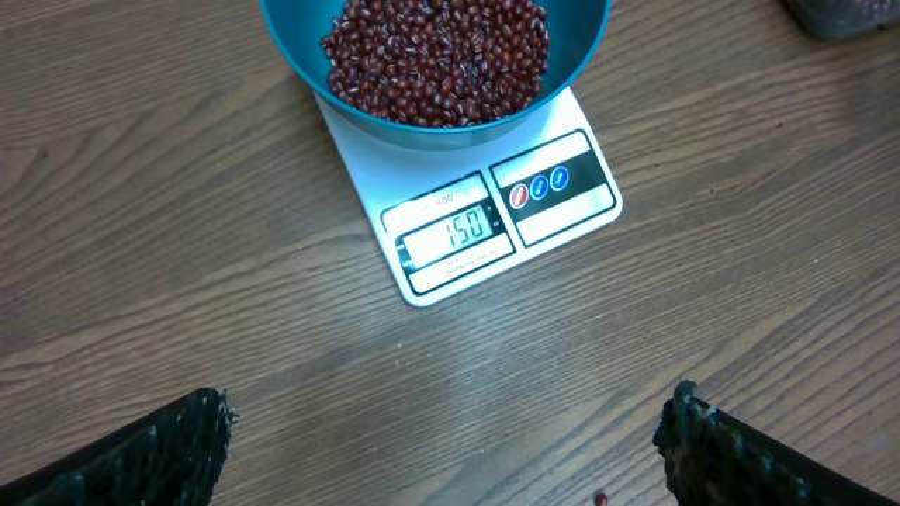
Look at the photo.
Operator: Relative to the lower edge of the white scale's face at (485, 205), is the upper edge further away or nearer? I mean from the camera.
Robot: further away
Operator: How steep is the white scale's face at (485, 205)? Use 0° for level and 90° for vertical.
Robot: 7 degrees
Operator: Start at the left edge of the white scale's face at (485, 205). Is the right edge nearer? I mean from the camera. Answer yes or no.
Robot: no
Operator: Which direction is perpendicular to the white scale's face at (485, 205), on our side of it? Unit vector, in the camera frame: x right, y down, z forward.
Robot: [0.09, -0.08, -0.99]
